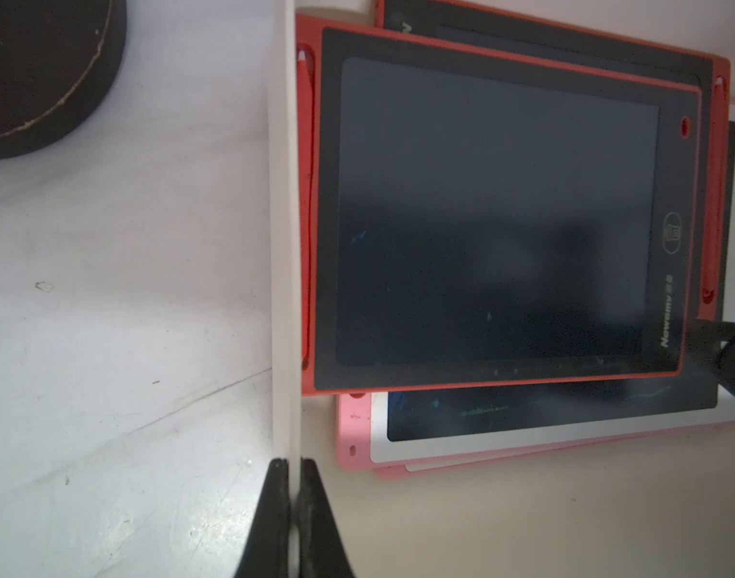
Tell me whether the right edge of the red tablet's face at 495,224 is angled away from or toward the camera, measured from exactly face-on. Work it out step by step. Normal (right, down, forward): (0.45, 0.07, -0.89)
Result: Away from the camera
